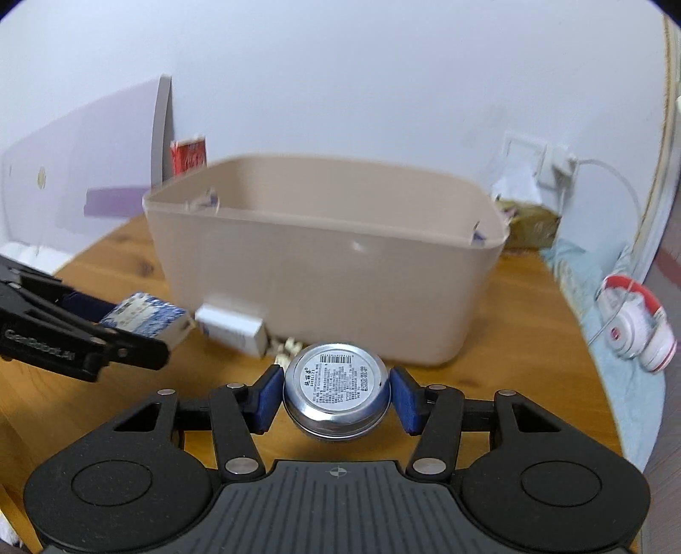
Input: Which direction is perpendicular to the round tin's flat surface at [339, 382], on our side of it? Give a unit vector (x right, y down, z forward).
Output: x=-0.03, y=-0.78, z=-0.63
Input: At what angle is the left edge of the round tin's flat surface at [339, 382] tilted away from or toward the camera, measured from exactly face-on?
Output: 2° away from the camera
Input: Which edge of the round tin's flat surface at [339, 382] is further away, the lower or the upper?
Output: the upper edge
